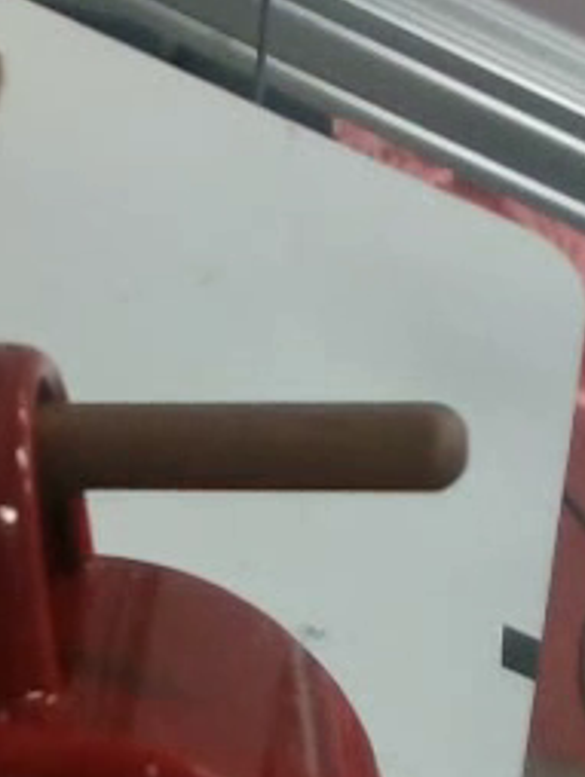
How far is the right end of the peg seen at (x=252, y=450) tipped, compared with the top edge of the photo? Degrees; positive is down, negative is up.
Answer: 0
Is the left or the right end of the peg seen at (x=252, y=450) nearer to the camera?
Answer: Right
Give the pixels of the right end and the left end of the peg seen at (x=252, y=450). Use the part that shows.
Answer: (x=469, y=452) and (x=38, y=448)
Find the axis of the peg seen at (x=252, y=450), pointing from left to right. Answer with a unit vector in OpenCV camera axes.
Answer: [0.98, 0.00, -0.22]
